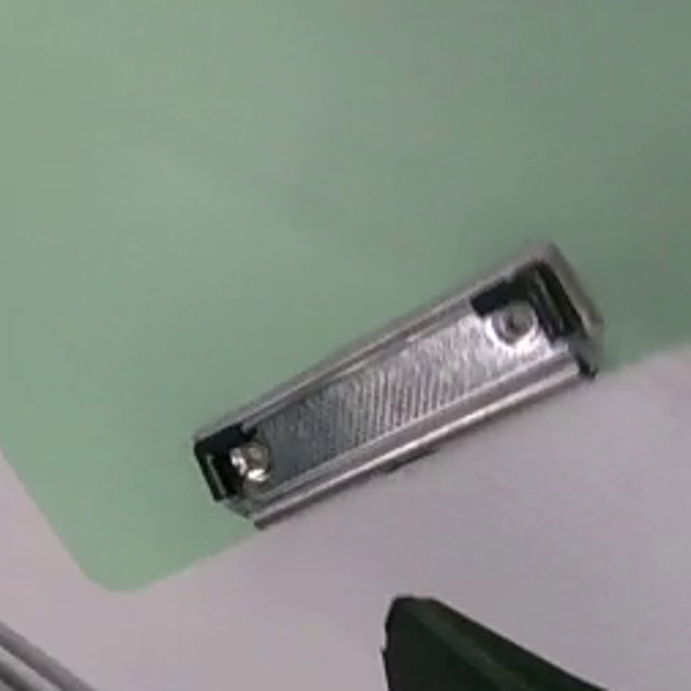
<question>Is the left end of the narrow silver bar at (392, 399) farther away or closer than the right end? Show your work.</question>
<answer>Ends: left (208, 484); right (593, 305)
Axis, right to left (right, down, forward): [-0.82, 0.42, 0.38]
Result: farther away</answer>
